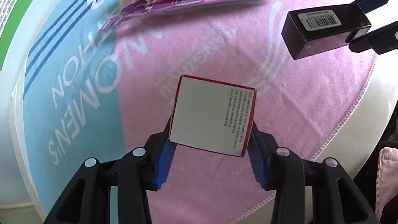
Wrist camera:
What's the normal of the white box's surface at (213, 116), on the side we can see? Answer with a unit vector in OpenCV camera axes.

[-0.15, 0.03, -0.99]

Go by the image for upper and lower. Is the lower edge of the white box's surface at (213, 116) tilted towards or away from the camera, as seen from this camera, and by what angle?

3 degrees away from the camera.

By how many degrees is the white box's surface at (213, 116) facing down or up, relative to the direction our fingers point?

24 degrees up.

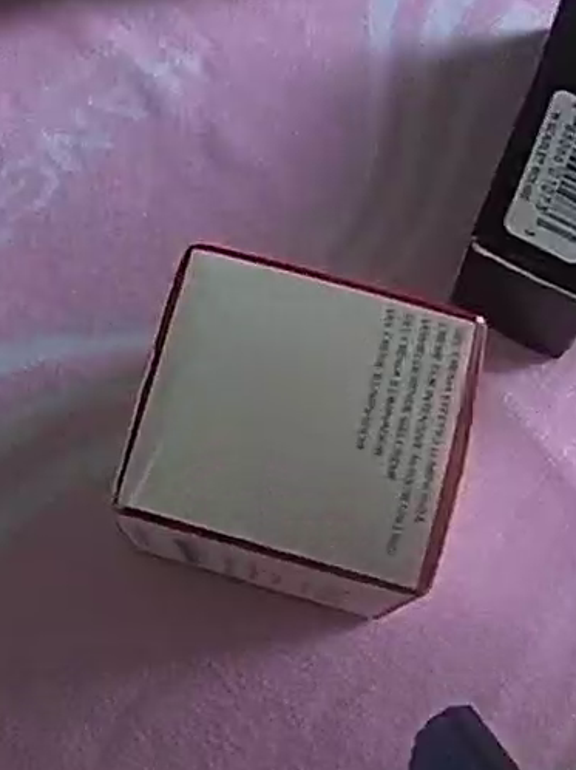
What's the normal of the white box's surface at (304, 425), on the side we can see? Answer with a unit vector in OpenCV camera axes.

[0.04, -0.30, -0.95]

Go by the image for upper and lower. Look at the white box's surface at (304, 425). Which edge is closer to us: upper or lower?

The lower edge.

